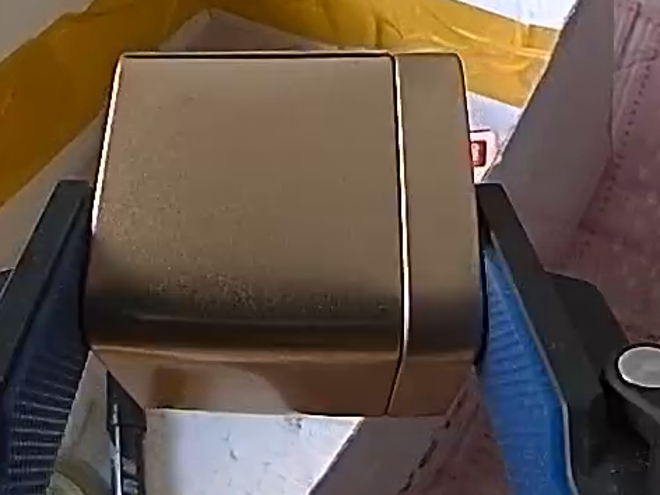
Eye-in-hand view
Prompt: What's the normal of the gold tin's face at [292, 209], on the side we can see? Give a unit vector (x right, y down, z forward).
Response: [-0.02, -0.37, -0.93]

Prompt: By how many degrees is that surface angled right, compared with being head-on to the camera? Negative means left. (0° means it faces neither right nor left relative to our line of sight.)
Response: -3

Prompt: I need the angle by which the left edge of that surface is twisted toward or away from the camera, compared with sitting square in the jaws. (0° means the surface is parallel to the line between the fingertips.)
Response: away by 4 degrees

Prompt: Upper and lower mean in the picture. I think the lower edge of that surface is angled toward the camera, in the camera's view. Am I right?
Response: yes

